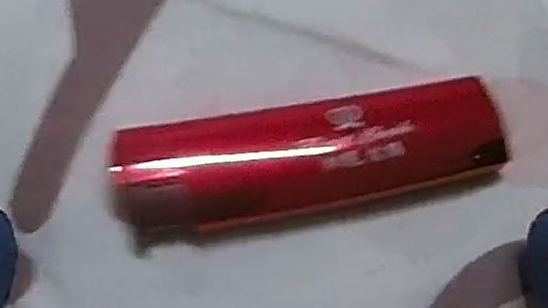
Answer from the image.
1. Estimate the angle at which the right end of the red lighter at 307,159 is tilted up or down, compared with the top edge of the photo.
Up by 11 degrees
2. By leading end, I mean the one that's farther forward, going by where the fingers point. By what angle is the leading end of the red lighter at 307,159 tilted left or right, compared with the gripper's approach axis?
Right by 75 degrees
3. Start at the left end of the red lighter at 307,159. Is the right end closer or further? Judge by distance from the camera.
Further
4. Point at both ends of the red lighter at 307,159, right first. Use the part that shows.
500,116 and 113,193
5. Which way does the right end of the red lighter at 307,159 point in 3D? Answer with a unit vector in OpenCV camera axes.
[0.96, -0.18, 0.21]
